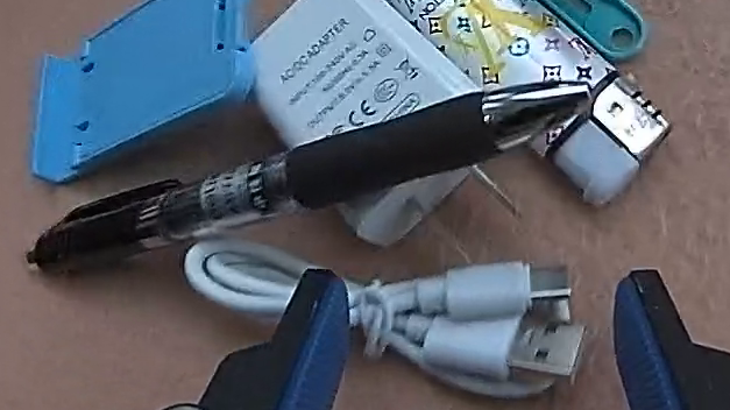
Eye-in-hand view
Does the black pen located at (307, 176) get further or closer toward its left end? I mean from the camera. Further.
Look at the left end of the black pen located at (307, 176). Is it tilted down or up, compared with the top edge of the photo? Down.
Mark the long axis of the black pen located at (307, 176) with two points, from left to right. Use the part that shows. (25, 253) and (591, 95)
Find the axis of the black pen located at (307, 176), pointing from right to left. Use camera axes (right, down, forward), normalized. x=-0.84, y=0.21, z=0.50
